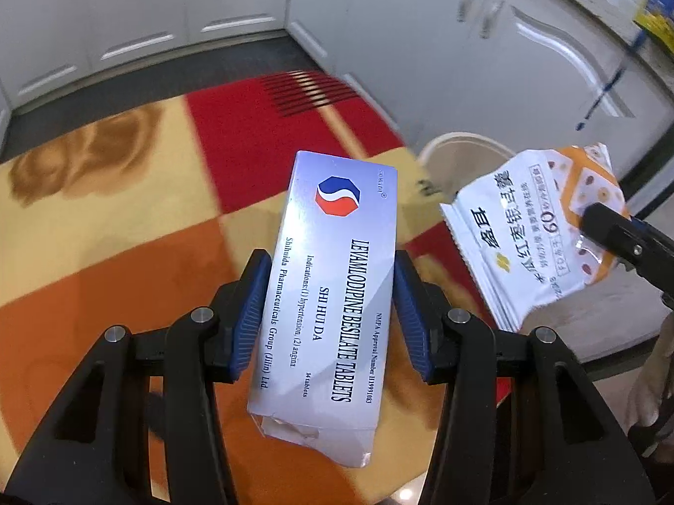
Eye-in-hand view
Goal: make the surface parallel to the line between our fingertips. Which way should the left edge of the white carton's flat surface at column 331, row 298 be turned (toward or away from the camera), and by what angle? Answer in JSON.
{"turn": "away", "degrees": 3}
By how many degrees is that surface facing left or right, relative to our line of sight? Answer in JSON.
{"direction": "right", "degrees": 4}
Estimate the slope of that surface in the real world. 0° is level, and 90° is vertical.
11 deg.
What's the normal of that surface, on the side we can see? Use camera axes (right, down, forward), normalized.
x=0.09, y=-0.26, z=-0.96
